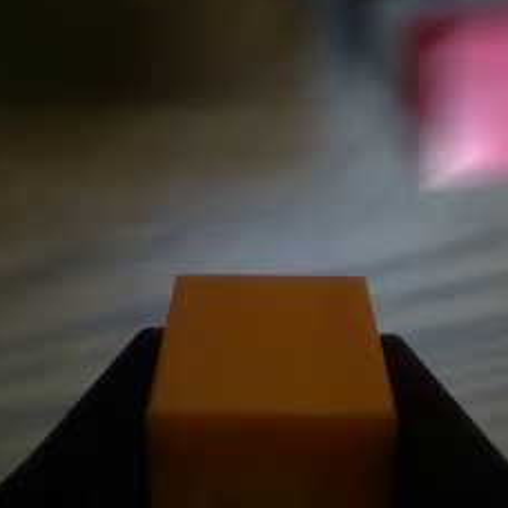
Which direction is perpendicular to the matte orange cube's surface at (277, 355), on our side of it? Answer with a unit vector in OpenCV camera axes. x=0.01, y=-0.81, z=-0.58
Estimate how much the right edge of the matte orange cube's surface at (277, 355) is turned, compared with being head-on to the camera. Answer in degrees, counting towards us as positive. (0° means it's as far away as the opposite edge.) -2
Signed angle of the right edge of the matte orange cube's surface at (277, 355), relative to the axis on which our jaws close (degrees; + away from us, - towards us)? 0
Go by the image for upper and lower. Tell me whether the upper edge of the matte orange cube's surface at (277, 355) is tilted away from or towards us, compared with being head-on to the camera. Away.
